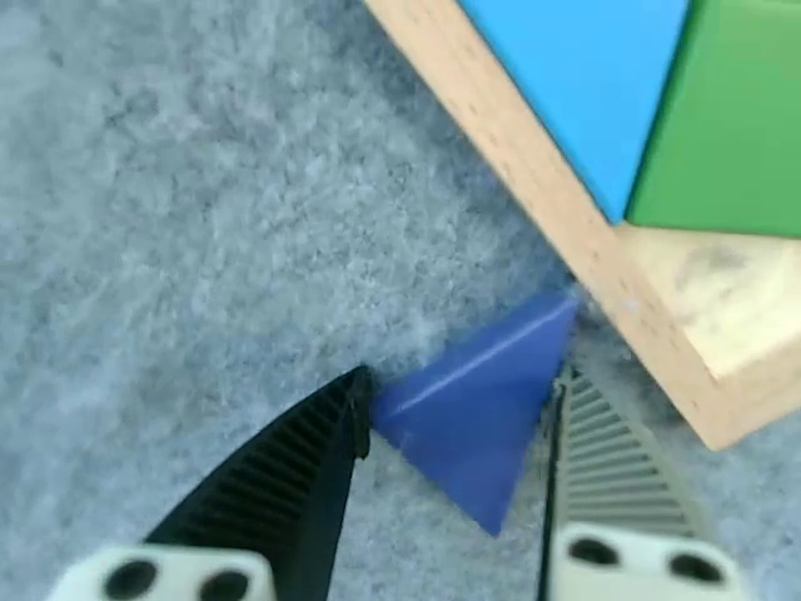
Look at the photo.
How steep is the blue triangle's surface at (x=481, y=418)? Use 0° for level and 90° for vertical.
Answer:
1 degree.
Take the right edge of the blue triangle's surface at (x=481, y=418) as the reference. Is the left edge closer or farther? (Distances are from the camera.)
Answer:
Closer.
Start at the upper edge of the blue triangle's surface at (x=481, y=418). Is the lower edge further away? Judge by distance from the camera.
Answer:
Yes.
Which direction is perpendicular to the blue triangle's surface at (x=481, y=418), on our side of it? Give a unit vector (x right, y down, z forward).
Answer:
[0.07, 0.48, -0.87]
